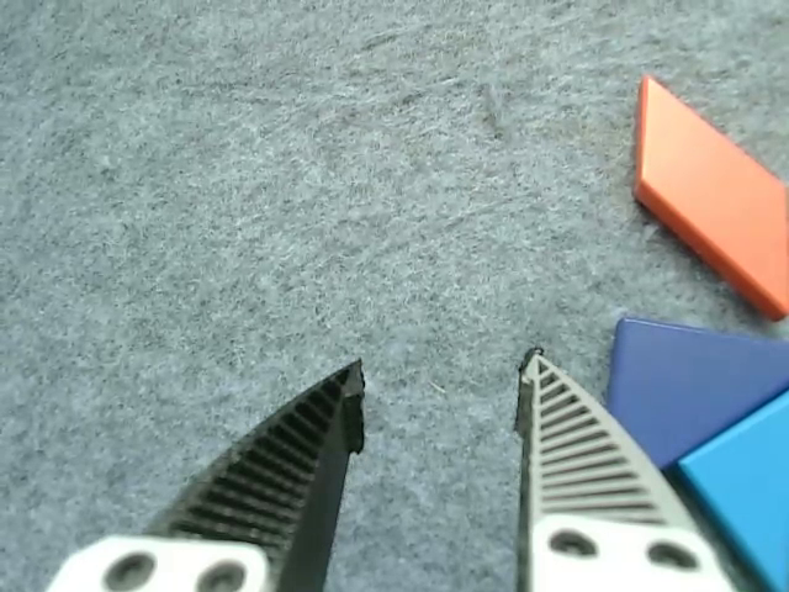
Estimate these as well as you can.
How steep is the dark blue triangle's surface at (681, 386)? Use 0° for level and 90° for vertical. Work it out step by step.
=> Normal (right, down, forward): [-0.20, -0.26, -0.95]
Up: [-0.20, -0.28, -0.94]
Result: 1 degree.
